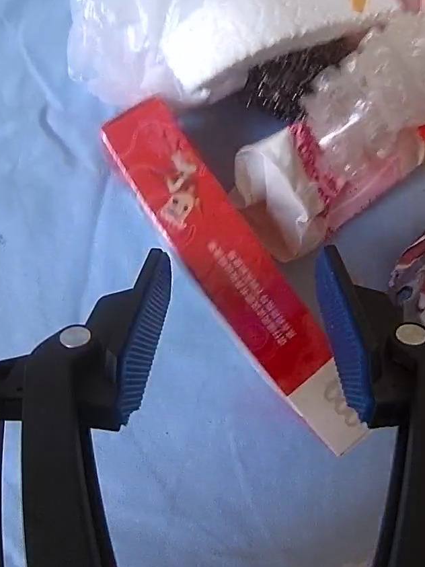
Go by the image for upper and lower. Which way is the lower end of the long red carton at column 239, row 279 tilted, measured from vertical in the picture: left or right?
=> Right
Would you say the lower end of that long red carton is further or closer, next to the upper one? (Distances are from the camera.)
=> Further
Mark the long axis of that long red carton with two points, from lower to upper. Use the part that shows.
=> column 358, row 442 and column 129, row 108
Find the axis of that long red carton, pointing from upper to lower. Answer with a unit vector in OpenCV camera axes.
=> x=0.55, y=0.82, z=0.17
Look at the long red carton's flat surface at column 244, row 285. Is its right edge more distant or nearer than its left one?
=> More distant
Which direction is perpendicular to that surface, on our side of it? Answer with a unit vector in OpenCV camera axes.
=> x=0.18, y=0.10, z=-0.98
